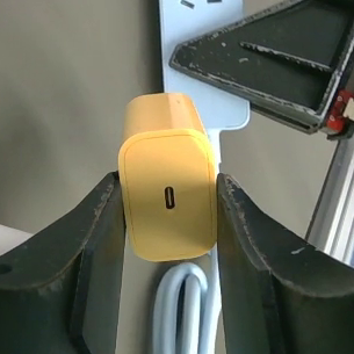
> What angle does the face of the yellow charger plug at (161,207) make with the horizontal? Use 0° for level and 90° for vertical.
52 degrees
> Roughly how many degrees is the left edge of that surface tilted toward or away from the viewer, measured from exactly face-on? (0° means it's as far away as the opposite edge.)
2 degrees toward the viewer
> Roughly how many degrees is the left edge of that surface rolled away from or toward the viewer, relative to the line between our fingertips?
3 degrees toward the viewer
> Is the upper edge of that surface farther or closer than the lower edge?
Closer
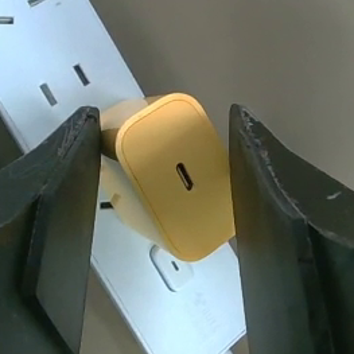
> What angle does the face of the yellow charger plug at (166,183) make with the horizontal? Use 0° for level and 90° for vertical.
2 degrees
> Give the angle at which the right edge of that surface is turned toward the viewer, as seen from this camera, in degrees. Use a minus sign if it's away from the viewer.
-20
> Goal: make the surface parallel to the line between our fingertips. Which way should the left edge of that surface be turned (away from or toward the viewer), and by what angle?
Turn it 21 degrees away from the viewer
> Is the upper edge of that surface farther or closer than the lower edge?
Closer
